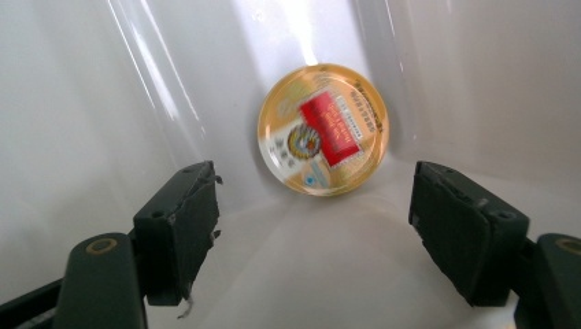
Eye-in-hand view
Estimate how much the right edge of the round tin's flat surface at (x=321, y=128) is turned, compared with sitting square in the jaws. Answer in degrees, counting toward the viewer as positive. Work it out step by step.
Normal (right, down, forward): x=0.04, y=0.18, z=-0.98
Line between the fingertips: x=1.00, y=0.01, z=0.01
Result: -2

